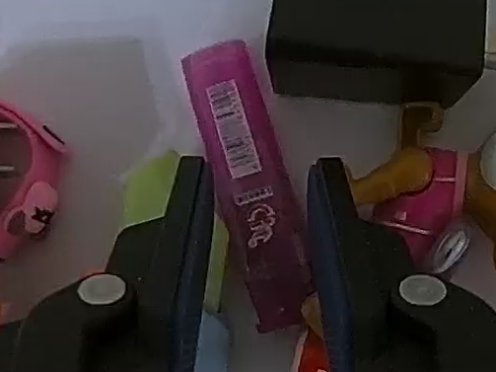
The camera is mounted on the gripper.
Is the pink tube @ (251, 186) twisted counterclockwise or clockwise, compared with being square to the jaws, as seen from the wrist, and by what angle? 19 degrees counterclockwise
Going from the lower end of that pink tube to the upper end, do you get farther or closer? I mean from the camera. farther
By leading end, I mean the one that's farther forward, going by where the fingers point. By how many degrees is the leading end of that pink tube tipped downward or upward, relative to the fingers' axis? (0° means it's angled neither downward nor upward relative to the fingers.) 51 degrees upward
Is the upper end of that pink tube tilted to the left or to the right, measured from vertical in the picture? to the left
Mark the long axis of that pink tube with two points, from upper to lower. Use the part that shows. (214, 44) and (290, 326)
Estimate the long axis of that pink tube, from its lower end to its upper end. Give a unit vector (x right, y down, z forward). (-0.25, -0.96, 0.14)
